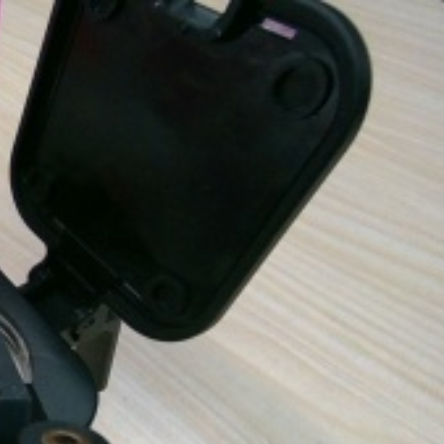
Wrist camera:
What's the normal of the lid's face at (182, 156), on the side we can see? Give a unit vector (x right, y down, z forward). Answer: x=-0.58, y=0.18, z=-0.80
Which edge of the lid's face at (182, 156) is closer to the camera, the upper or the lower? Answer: The upper edge.
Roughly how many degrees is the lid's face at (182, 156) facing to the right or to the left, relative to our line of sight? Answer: To the left by 38°.
